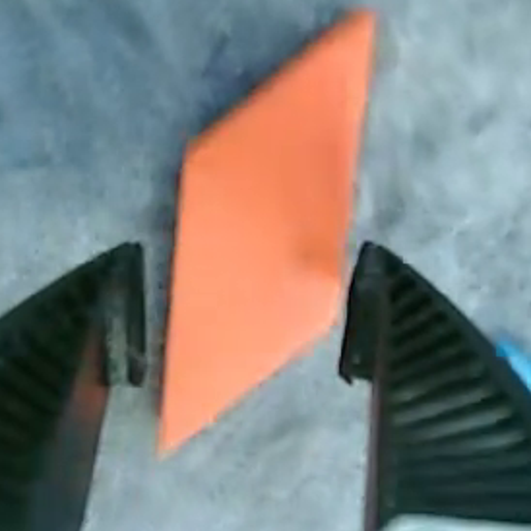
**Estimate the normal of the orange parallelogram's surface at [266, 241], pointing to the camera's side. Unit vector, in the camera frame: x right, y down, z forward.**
[0.15, 0.39, -0.91]

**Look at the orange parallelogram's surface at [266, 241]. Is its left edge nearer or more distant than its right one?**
Nearer

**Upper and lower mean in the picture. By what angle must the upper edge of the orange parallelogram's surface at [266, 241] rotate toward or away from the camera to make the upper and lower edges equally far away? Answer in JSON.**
{"turn": "away", "degrees": 22}

